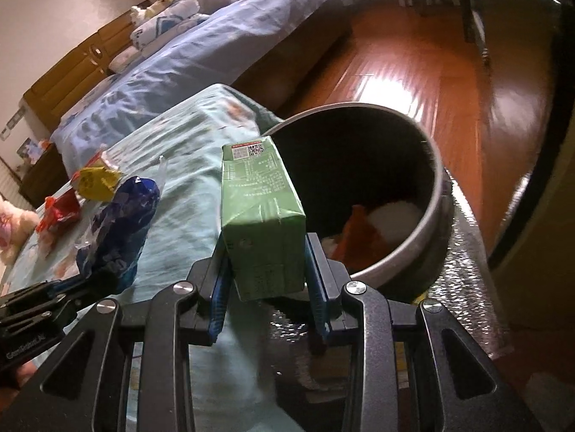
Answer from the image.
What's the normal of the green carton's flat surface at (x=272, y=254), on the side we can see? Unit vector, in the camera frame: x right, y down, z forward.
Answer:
(0.18, 0.61, -0.77)
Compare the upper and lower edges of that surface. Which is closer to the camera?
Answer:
upper
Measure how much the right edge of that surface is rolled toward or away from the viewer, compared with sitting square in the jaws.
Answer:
away by 7 degrees
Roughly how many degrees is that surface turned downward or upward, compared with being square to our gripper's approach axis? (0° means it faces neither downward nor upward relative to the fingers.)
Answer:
down by 13 degrees
